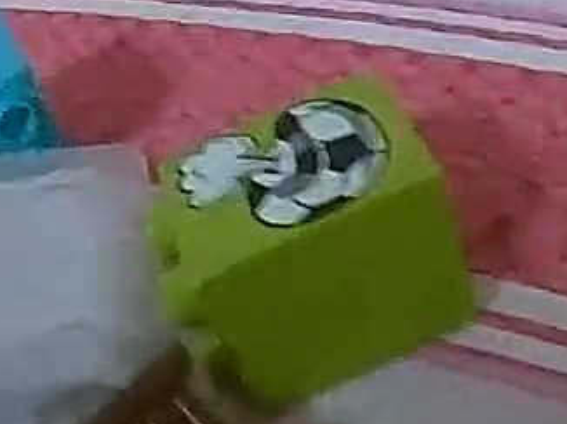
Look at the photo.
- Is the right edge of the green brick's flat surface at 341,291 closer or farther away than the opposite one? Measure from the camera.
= Farther away
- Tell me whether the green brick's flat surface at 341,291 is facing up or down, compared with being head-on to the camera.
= Down
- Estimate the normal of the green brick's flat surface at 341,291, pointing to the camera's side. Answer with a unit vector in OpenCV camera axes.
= (0.23, 0.55, -0.80)
